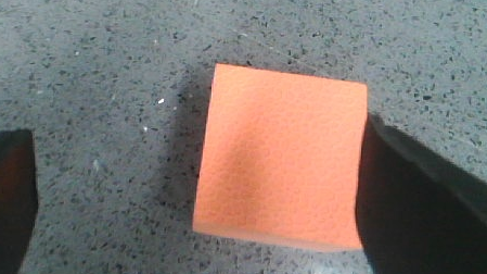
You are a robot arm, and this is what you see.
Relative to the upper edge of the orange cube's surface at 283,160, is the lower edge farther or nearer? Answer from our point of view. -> Nearer
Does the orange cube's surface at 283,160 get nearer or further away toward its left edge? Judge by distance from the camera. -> Nearer
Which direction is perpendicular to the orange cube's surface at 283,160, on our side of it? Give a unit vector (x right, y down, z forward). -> (0.09, -0.23, -0.97)
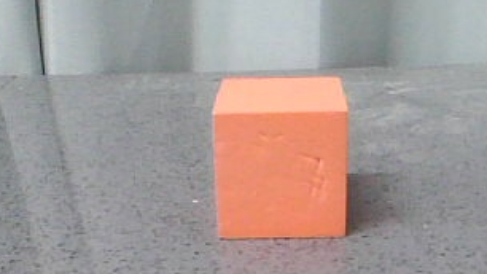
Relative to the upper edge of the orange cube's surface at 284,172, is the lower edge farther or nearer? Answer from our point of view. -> Farther
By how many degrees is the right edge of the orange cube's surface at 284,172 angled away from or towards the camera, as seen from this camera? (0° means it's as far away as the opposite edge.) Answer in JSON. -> {"direction": "none", "degrees": 0}
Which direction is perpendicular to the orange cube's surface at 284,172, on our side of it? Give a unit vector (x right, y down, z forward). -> (-0.04, 0.32, -0.95)
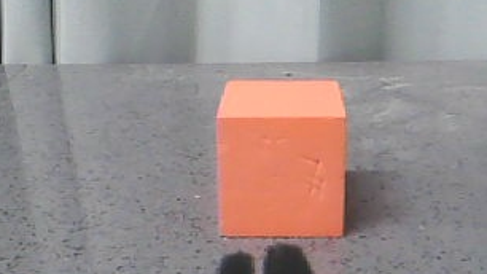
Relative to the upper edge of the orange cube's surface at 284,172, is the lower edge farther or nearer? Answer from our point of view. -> Farther
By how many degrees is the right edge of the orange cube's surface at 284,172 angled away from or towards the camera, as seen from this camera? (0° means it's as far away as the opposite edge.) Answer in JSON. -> {"direction": "none", "degrees": 0}
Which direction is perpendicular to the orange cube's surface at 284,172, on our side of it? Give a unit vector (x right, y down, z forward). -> (-0.04, 0.35, -0.94)
